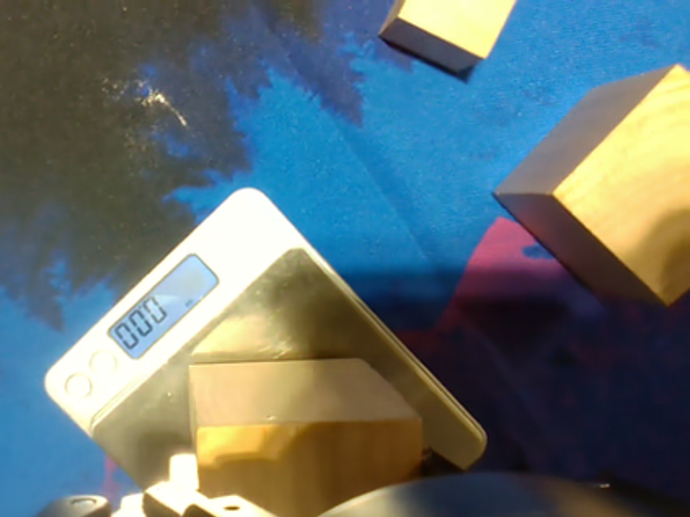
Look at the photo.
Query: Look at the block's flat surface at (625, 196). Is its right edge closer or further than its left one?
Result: Further.
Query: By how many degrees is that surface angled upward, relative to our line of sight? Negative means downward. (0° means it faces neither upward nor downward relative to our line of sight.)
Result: -2
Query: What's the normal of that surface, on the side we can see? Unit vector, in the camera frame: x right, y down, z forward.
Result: x=0.12, y=0.10, z=-0.99
